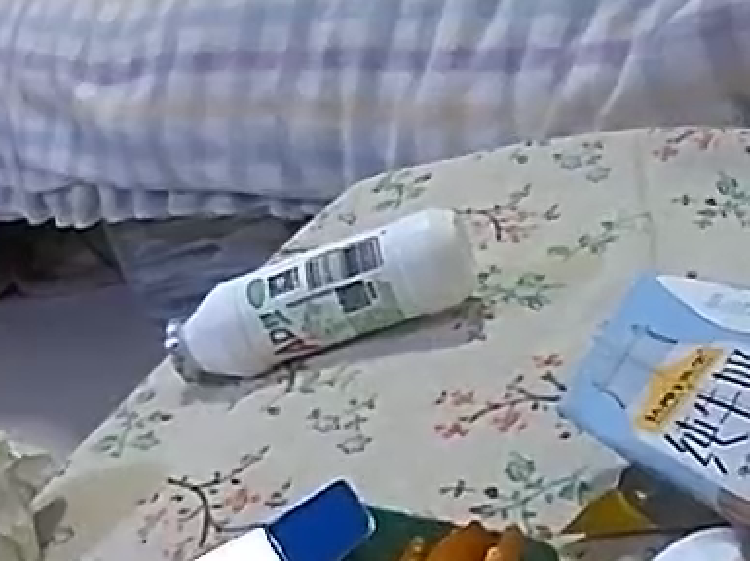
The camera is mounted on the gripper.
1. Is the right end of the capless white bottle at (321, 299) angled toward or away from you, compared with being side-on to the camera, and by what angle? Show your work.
Ends: right (471, 246); left (173, 357)
Axis, left to right (right, down, forward): x=0.92, y=-0.32, z=-0.21
Result: Toward me by 15°.
